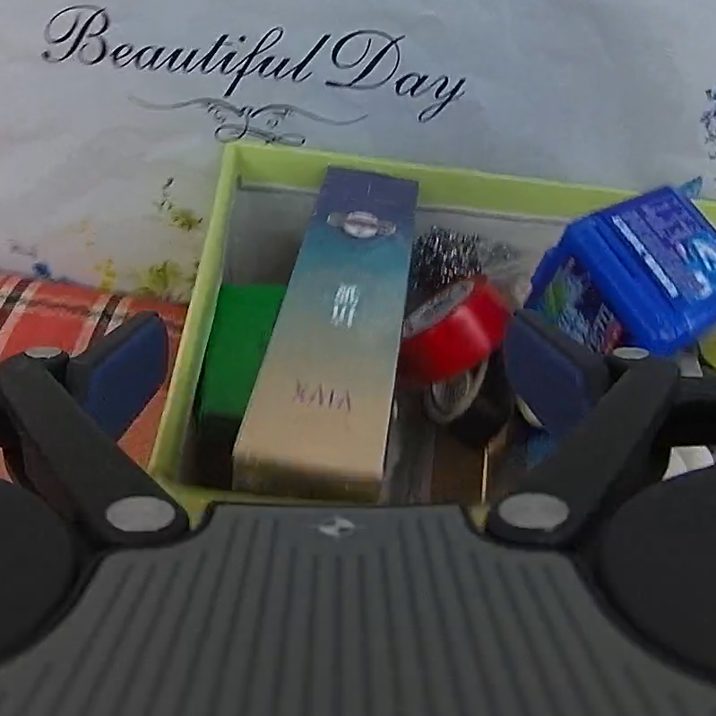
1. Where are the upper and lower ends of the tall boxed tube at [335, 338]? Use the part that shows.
[371, 170] and [299, 505]
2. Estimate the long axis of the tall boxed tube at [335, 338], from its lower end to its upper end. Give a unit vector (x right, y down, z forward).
x=0.13, y=-0.74, z=0.66
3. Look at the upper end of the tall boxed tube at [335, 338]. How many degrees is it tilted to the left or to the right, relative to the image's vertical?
to the right by 12°
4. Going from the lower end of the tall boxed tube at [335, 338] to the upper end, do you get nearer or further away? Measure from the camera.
further away
